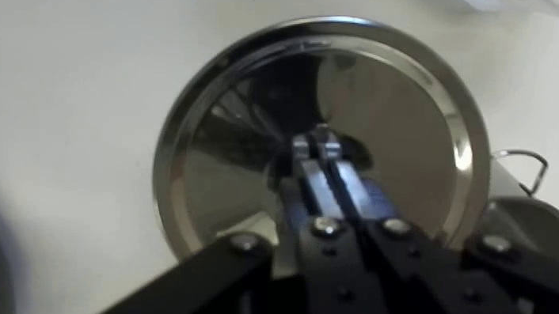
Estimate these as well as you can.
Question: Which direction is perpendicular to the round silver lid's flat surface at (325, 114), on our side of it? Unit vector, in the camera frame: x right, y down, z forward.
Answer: [0.09, 0.27, -0.96]

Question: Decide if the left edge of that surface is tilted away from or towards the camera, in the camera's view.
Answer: towards the camera

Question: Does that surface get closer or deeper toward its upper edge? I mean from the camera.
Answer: closer

